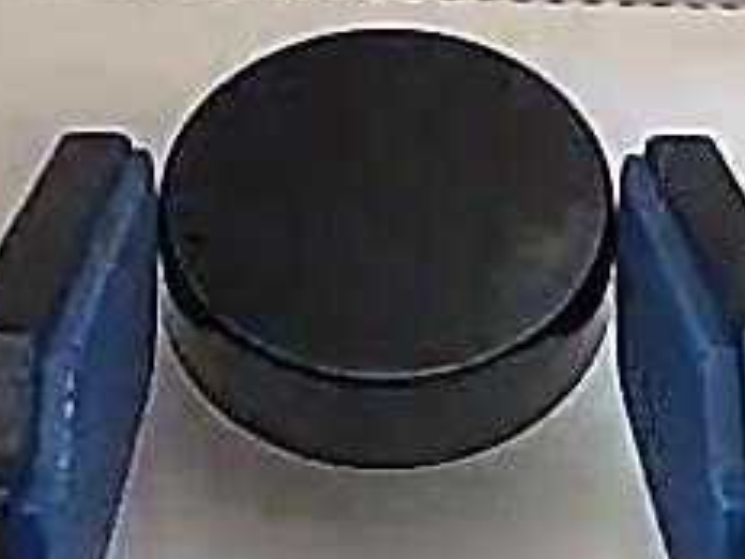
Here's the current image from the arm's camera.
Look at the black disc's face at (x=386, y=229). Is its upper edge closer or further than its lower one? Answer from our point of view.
Further
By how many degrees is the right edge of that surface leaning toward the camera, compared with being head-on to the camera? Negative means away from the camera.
-1
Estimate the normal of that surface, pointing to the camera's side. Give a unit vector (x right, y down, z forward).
x=0.01, y=-0.50, z=-0.86
